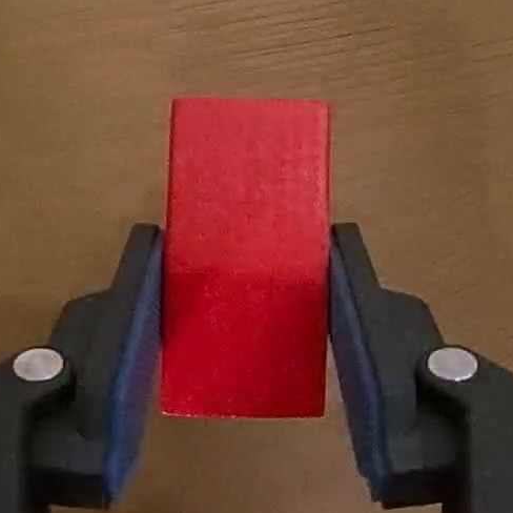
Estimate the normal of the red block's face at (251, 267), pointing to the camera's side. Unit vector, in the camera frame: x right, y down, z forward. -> x=0.04, y=0.02, z=-1.00
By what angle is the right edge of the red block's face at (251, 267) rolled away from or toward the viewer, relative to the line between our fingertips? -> Away by 1°
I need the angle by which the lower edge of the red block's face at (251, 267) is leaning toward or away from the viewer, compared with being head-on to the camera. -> Away by 2°
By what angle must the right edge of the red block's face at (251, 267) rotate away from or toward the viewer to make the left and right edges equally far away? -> Turn it toward the viewer by 2°
